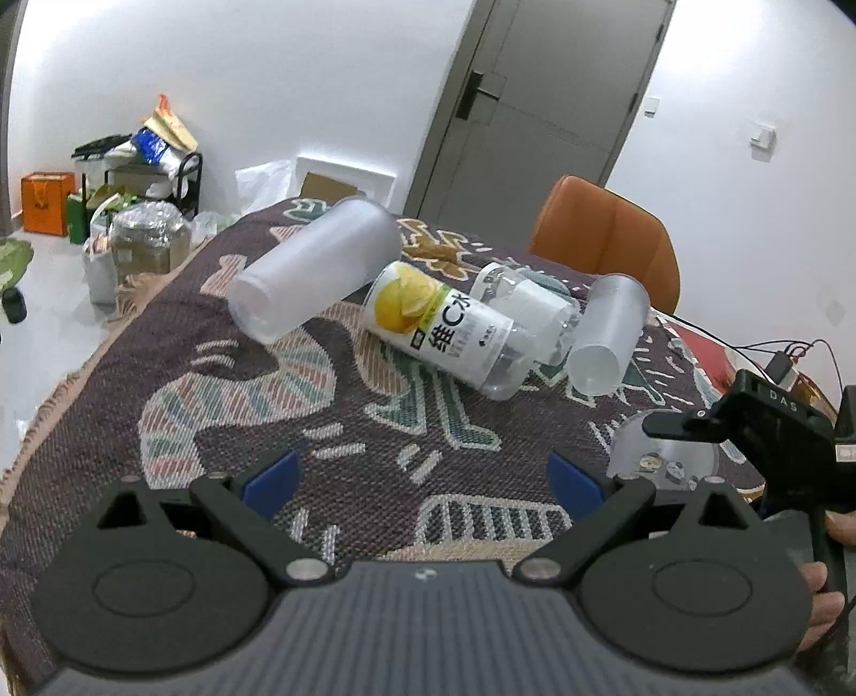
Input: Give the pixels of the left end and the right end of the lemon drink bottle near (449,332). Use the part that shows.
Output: (371,287) and (526,377)
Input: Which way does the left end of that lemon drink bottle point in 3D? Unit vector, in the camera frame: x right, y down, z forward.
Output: [-0.87, -0.50, 0.03]
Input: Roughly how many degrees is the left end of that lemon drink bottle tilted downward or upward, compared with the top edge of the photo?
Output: 30° upward
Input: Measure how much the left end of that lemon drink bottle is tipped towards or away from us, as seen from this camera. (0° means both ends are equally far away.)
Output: 0°
